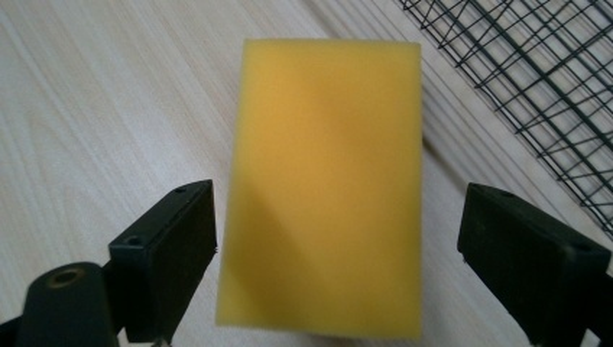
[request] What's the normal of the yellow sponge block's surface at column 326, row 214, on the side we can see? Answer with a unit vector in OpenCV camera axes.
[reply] (-0.03, -0.18, -0.98)
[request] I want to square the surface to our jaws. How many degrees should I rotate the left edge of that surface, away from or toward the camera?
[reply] Turn it 2 degrees toward the camera.
